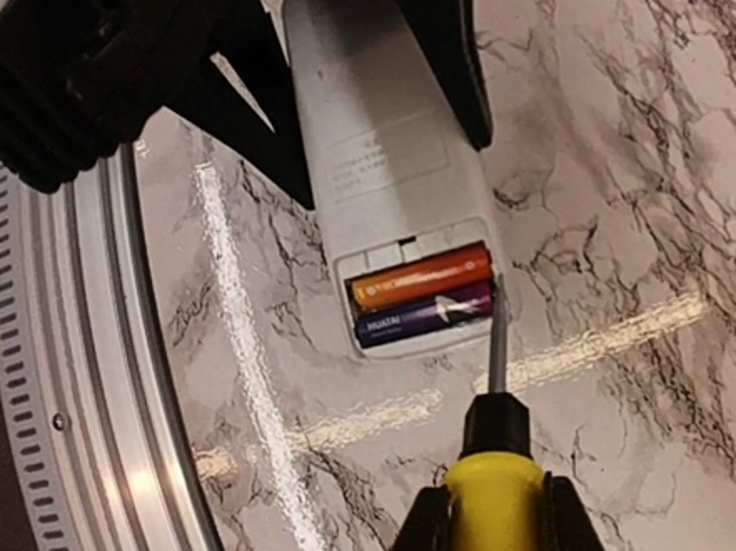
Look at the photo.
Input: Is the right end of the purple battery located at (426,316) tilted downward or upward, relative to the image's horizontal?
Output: upward
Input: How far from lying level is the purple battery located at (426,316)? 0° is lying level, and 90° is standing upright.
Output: 12 deg
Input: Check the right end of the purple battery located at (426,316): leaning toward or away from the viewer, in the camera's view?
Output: toward the viewer
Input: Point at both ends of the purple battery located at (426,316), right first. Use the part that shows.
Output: (494,296) and (356,335)
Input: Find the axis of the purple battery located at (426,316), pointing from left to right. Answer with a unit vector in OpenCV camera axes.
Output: (0.91, -0.28, -0.30)
